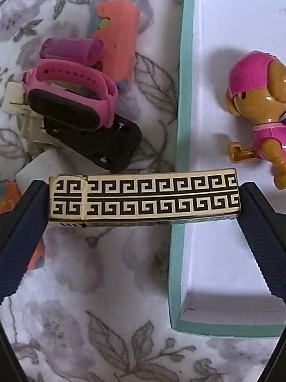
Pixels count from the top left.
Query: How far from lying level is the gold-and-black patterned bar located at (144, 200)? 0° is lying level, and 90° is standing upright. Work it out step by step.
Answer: Ends: left (49, 201); right (238, 191)
Axis, right to left (right, down, forward): [-1.00, 0.06, 0.01]
Up: [-0.32, -0.01, -0.95]
Result: 18°
